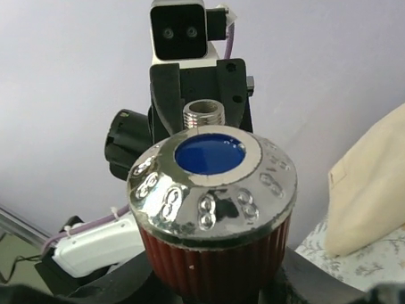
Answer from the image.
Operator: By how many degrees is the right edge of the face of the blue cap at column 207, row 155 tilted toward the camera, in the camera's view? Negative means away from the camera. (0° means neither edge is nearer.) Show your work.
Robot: Normal (right, down, forward): x=-0.06, y=-0.83, z=-0.55
Result: 5
